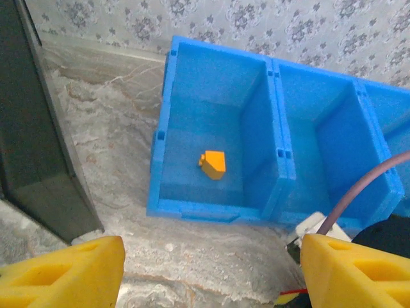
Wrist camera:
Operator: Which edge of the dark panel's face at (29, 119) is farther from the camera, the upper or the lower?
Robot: the upper edge
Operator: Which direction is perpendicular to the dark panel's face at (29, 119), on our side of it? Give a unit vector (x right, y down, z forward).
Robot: x=0.23, y=-0.46, z=-0.85
